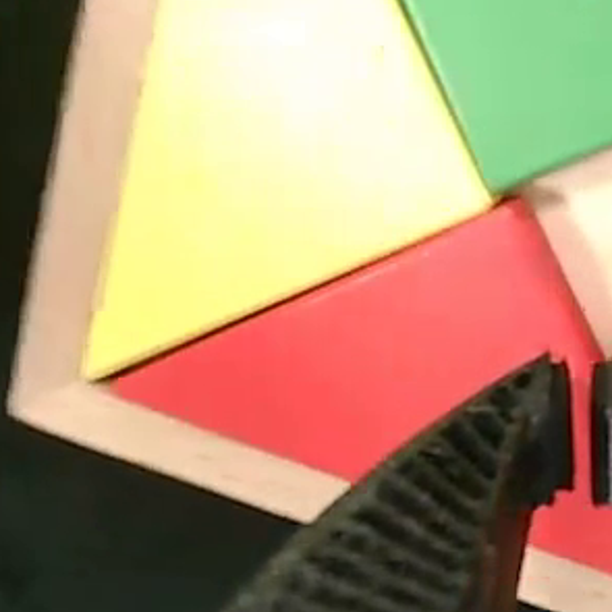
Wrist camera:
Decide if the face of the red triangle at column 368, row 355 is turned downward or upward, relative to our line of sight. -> downward
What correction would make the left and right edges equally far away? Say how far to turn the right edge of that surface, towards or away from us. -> turn it away from us by 20 degrees
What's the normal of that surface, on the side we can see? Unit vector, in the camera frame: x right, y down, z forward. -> x=-0.37, y=0.35, z=-0.86
